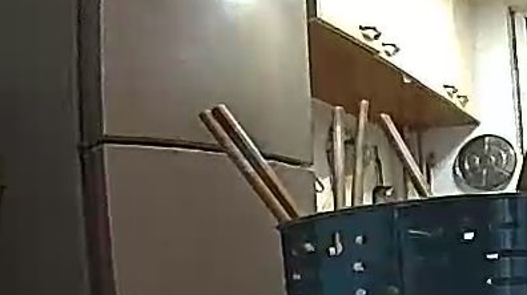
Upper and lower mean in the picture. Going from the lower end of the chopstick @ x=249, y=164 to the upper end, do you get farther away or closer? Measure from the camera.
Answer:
farther away
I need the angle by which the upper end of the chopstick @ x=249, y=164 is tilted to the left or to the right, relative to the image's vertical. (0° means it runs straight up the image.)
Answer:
left by 38 deg
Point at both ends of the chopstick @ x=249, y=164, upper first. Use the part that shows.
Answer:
x=204, y=108 and x=293, y=221
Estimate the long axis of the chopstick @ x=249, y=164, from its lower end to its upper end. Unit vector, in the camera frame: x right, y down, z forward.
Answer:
[-0.58, -0.78, 0.23]
